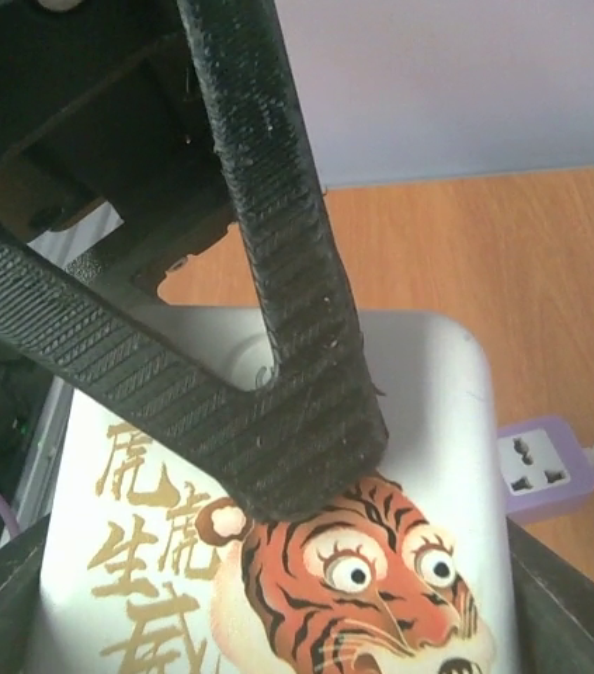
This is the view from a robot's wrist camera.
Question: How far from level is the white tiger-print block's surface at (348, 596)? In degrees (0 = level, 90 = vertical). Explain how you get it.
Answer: Normal (right, down, forward): [0.01, -0.35, -0.94]
Up: [-0.12, -0.59, -0.80]
Result: 17 degrees

